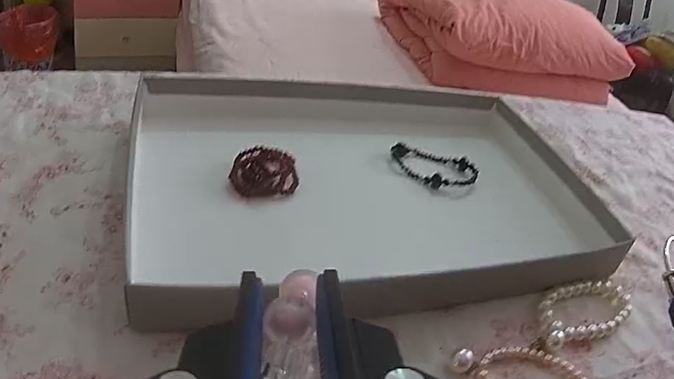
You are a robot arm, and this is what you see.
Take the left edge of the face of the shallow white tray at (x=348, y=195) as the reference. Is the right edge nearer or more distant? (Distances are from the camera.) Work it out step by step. Normal (right, down, forward): x=0.21, y=-0.77, z=-0.60
Result: more distant
